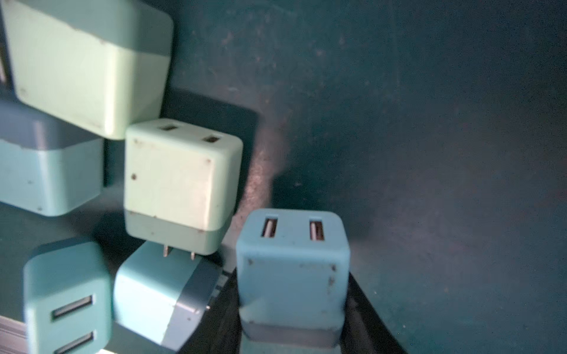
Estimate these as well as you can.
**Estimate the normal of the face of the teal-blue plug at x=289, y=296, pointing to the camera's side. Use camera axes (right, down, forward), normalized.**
(-0.04, 0.26, -0.96)

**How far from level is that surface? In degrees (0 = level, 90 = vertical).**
7°

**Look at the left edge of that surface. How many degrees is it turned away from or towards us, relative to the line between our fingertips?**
away by 2°

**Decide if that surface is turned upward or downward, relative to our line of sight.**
down

